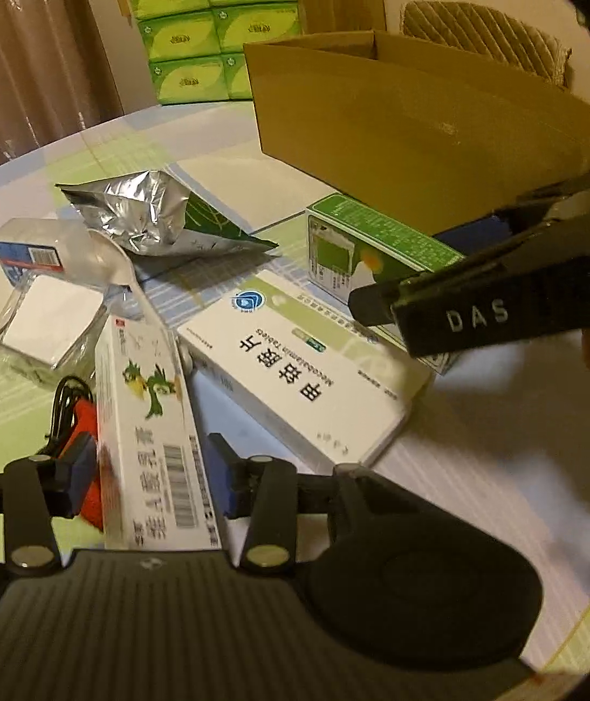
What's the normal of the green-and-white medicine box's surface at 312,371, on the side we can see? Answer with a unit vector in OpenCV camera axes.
(0.00, -0.66, -0.75)
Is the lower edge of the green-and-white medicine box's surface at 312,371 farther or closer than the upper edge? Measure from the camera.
Closer.
